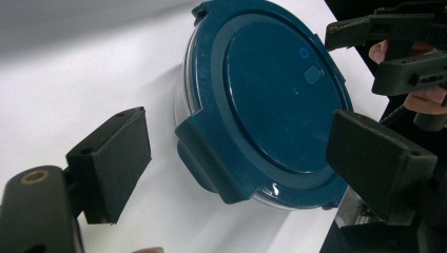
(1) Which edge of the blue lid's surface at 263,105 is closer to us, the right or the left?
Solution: Left
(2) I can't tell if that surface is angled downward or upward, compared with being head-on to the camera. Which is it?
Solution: Up
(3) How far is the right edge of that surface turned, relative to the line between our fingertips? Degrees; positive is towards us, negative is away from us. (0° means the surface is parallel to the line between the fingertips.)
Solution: -31
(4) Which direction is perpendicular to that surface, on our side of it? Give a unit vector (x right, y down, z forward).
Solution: [0.52, -0.28, -0.81]
